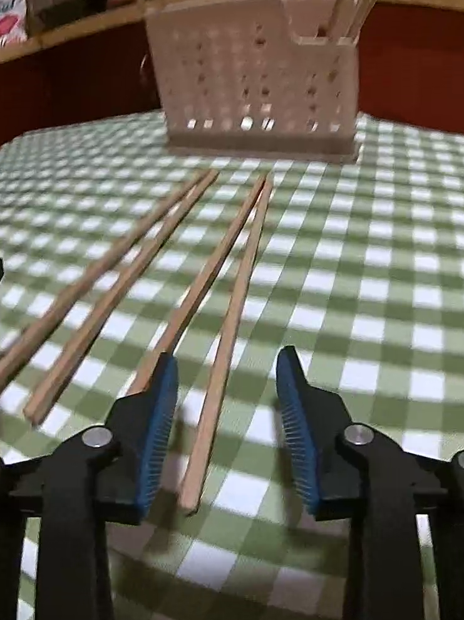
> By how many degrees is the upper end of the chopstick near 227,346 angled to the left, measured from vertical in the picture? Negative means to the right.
-14
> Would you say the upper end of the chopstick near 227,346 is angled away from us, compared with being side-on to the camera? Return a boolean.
true
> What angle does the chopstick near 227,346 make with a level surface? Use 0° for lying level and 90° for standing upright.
1°
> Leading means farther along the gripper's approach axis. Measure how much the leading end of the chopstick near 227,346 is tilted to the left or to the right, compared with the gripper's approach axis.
12° right
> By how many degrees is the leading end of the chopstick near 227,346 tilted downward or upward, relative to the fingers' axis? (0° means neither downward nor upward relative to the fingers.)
23° up
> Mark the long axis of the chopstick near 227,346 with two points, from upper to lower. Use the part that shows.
268,177 and 183,512
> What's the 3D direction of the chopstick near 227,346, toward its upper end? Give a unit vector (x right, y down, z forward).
(0.18, -0.68, 0.71)
